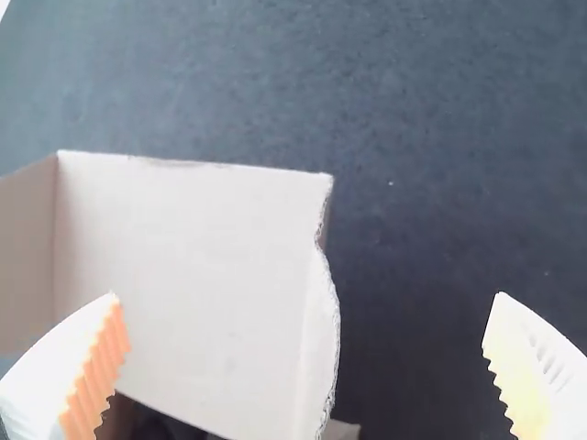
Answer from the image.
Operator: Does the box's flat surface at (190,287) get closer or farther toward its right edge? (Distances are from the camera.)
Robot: closer
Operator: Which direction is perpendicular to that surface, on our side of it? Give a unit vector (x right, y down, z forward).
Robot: (-0.39, 0.02, -0.92)
